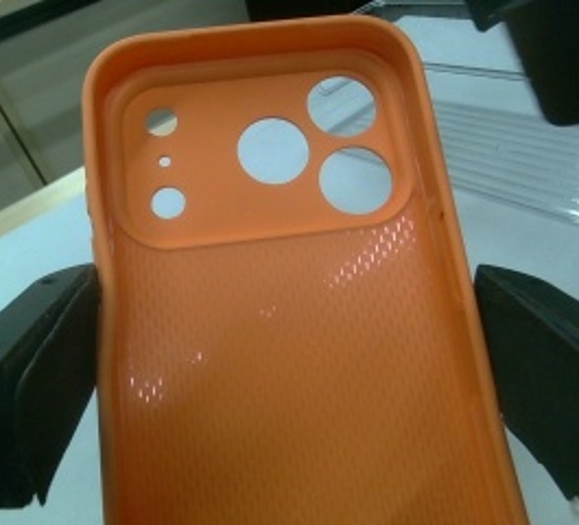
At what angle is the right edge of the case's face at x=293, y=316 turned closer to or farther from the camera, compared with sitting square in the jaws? closer by 1°
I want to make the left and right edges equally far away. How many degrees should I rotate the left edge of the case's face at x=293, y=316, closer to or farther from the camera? turn it farther from the camera by 6°
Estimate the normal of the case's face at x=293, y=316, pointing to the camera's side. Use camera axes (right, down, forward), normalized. x=0.09, y=-0.23, z=-0.97
